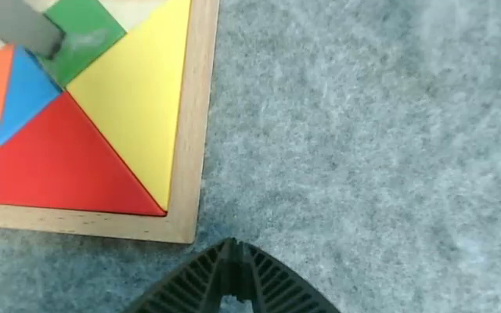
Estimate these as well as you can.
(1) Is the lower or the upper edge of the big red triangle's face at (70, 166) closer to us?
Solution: lower
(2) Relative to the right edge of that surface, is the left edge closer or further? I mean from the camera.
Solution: further
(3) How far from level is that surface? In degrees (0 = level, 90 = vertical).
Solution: 1°
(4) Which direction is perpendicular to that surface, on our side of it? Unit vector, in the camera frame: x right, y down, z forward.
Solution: (-0.13, -0.21, -0.97)
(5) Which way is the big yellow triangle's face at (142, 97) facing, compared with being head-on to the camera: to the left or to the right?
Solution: left
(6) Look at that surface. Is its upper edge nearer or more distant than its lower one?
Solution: more distant
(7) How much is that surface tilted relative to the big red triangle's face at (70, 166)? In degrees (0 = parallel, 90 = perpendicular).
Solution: 2°
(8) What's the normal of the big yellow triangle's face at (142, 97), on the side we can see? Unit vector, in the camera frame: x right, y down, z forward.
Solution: (-0.10, -0.23, -0.97)
